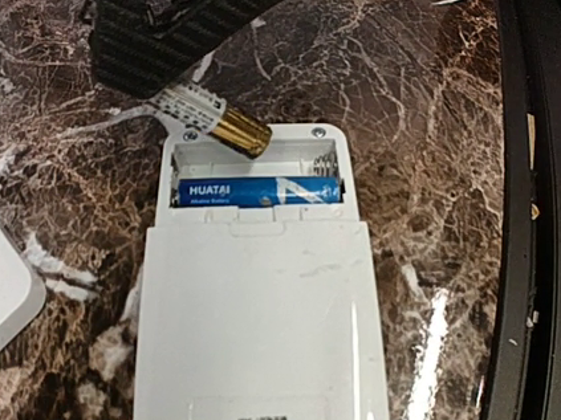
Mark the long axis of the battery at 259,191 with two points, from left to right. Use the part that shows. 178,194 and 340,190
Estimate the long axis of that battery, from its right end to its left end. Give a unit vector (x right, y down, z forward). x=-1.00, y=0.02, z=-0.01
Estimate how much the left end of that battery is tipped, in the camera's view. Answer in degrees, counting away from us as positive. 2
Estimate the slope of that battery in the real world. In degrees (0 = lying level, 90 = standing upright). 1°
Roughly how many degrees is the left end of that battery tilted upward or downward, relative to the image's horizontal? Downward by 1°
